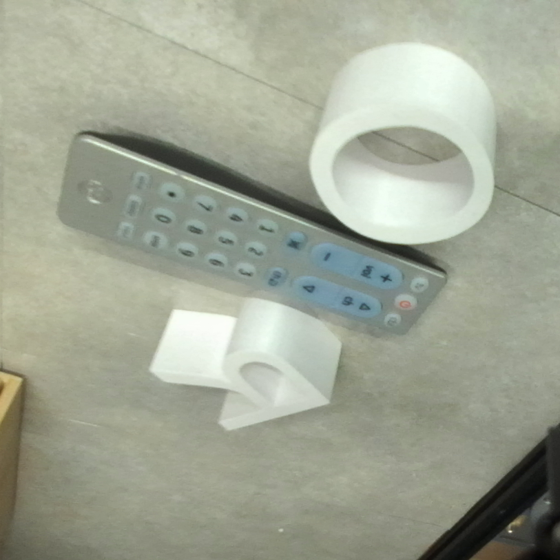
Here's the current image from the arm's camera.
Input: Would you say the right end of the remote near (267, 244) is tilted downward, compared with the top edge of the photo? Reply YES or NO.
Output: YES
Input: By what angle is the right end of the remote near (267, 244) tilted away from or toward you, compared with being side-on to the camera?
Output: 8° away from me
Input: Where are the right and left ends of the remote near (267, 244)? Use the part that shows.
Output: (434, 311) and (65, 161)
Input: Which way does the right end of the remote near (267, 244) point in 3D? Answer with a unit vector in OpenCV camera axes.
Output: [0.92, 0.36, 0.16]
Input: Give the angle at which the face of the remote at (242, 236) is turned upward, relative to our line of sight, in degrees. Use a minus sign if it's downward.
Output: -42
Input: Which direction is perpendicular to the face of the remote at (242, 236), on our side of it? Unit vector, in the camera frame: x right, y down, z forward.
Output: [-0.13, 0.70, -0.70]
